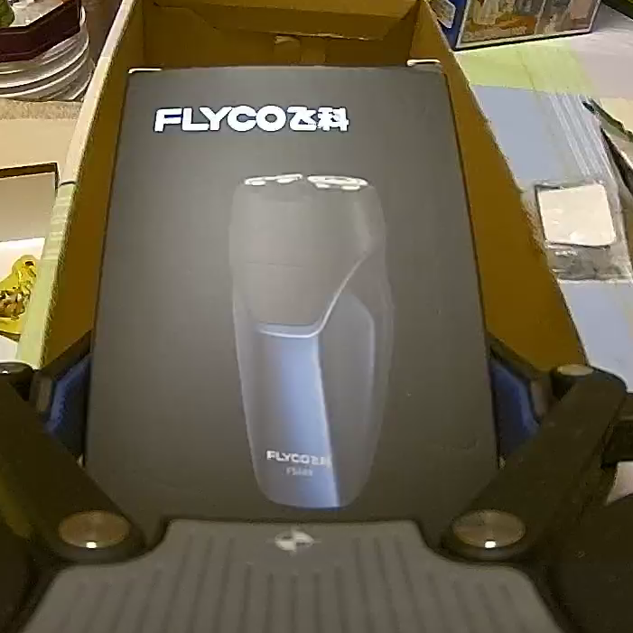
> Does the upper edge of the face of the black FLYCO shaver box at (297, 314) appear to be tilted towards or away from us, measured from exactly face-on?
Away.
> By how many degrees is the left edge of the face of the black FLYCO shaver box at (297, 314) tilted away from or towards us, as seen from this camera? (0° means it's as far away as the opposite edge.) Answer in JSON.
{"direction": "towards", "degrees": 2}
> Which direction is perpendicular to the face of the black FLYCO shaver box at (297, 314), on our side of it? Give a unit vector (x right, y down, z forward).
x=0.05, y=-0.32, z=-0.95
